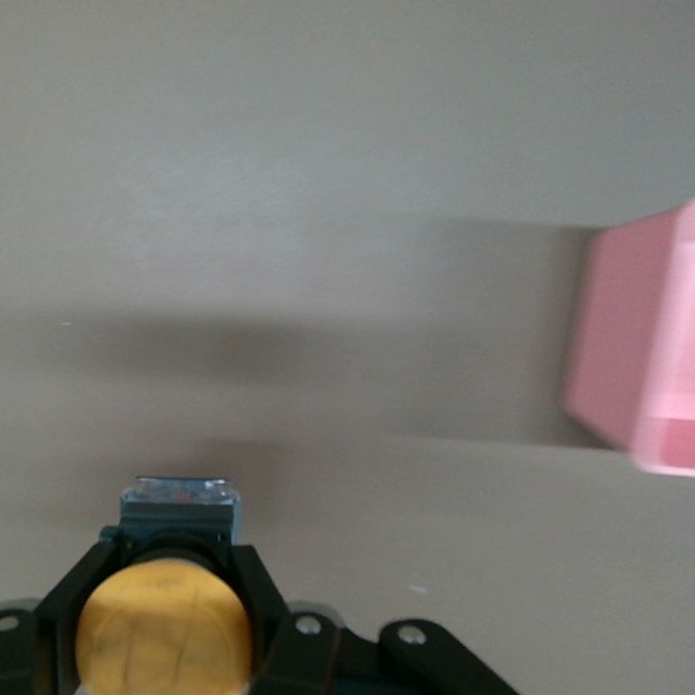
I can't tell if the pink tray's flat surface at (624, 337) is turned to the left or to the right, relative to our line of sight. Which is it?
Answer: To the left
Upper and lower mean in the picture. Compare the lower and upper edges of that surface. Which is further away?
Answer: The upper edge
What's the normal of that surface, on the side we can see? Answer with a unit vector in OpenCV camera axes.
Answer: [-0.99, -0.08, -0.08]
